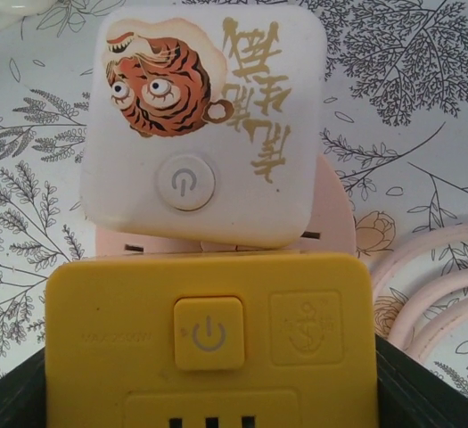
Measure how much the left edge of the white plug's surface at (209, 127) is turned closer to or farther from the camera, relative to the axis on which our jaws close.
farther from the camera by 7°

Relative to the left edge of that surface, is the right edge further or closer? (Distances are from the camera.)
closer

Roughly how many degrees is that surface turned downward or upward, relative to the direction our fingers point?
upward by 26°

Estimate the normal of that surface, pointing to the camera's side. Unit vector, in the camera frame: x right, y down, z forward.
[-0.09, -0.01, -1.00]

